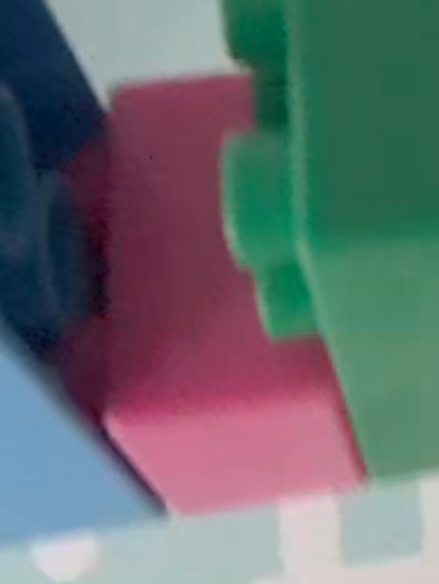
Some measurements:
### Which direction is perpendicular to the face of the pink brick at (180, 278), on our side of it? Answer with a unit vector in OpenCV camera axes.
x=-0.19, y=-0.27, z=-0.94

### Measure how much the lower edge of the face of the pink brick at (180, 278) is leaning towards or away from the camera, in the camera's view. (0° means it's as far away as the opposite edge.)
Towards the camera by 17 degrees

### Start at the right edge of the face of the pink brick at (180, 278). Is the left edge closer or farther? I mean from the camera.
Farther

